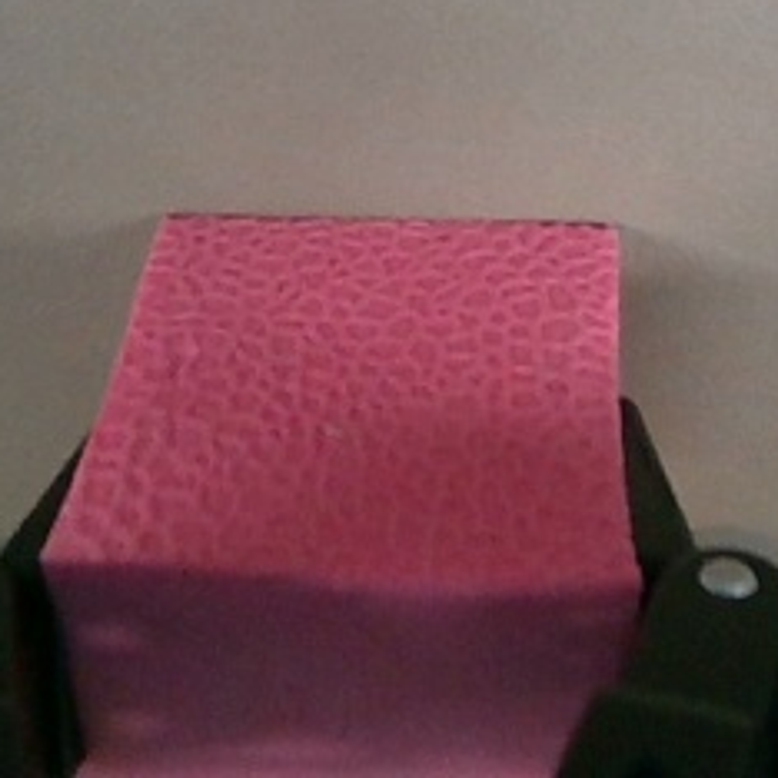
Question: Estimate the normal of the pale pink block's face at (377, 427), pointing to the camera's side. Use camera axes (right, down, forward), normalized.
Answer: (-0.03, -0.73, -0.68)

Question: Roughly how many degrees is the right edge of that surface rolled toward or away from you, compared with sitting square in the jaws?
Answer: 0°.

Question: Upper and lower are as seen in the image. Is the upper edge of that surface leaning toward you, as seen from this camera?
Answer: No.

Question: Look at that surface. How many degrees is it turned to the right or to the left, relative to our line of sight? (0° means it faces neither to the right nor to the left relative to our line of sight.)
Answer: To the left by 3°.

